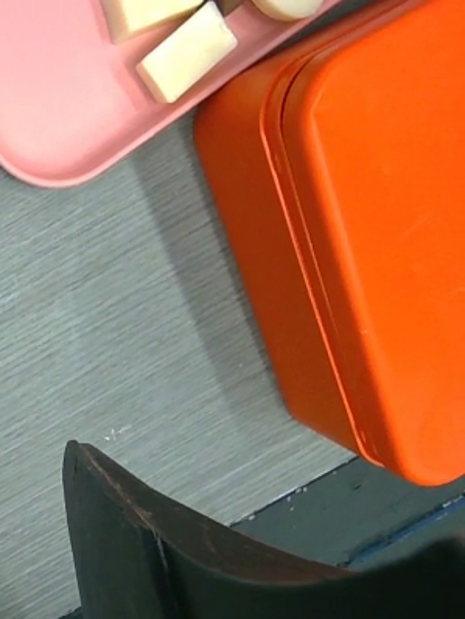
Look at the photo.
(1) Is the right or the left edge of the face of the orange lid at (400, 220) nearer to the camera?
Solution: The left edge.
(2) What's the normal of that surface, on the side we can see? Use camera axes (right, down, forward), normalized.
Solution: x=0.49, y=0.20, z=-0.85
